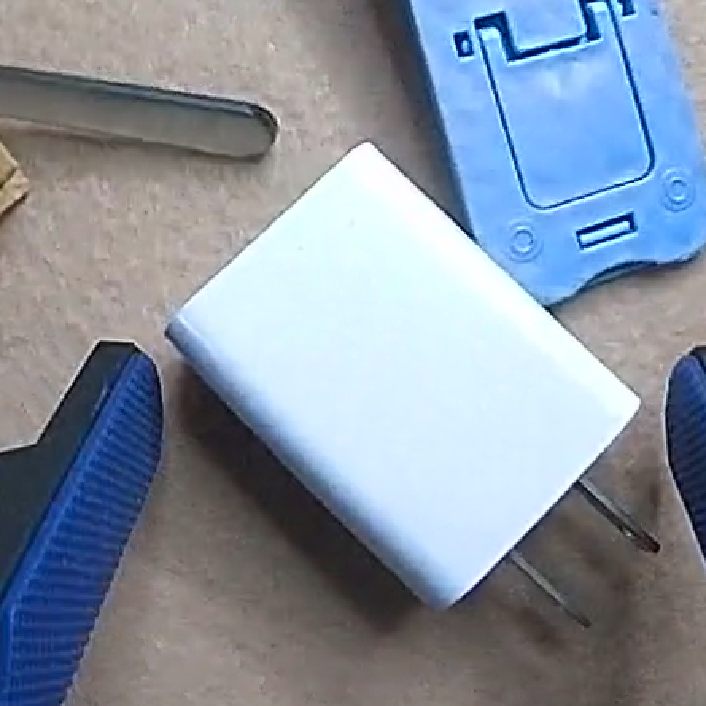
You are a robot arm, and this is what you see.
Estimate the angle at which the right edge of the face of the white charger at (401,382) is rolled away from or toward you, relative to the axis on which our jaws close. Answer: 3 deg away
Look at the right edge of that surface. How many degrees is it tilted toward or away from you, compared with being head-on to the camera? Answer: 3 deg away
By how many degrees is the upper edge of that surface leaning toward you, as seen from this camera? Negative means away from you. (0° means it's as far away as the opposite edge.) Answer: -3
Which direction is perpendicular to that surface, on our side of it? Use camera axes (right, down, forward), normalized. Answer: x=0.01, y=-0.09, z=-1.00
